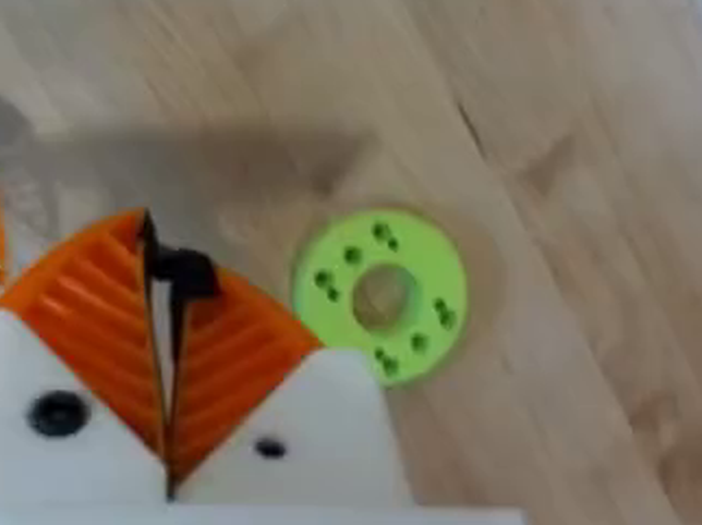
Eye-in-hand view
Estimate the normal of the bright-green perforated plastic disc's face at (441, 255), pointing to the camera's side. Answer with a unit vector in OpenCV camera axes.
x=0.30, y=0.16, z=-0.94

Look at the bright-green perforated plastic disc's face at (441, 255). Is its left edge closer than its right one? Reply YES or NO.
YES

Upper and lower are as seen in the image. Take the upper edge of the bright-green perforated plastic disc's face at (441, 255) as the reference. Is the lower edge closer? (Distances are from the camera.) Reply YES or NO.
NO

